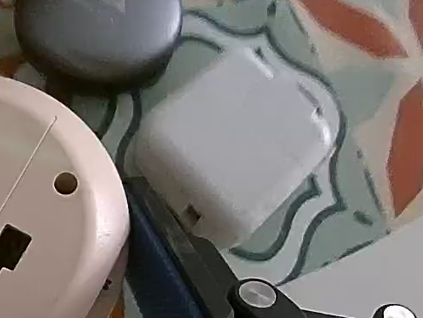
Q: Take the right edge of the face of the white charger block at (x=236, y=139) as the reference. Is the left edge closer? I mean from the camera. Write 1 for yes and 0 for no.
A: 1
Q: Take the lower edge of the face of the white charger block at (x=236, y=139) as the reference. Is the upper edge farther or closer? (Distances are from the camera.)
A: Farther
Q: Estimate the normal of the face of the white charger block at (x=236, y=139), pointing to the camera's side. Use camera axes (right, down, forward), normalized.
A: (0.20, -0.34, -0.92)
